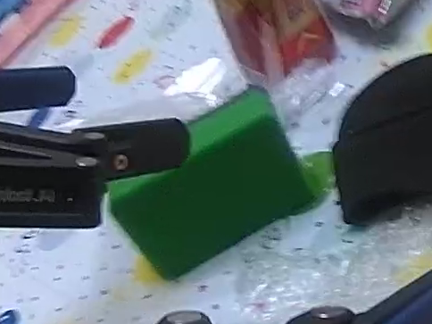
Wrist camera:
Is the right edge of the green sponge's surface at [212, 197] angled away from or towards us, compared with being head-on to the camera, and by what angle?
12 degrees away.

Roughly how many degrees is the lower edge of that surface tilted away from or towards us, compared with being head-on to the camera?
38 degrees away.

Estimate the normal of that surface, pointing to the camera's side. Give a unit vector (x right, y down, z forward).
(0.16, 0.57, -0.81)

